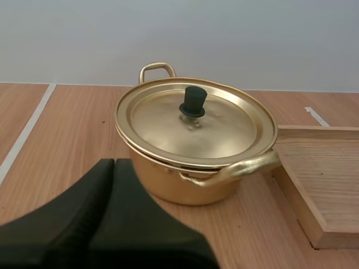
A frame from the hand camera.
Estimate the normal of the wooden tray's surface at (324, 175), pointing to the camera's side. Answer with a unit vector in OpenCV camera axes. [0.11, -0.79, -0.60]
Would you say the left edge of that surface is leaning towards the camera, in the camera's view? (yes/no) yes
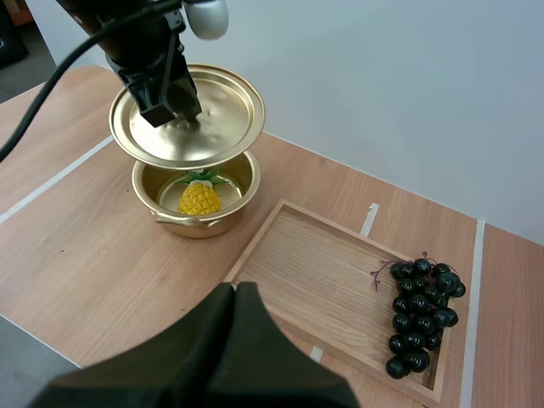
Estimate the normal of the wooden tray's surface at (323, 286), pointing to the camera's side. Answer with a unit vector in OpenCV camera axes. [0.09, -0.63, -0.77]
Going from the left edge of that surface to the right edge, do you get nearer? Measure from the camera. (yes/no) no
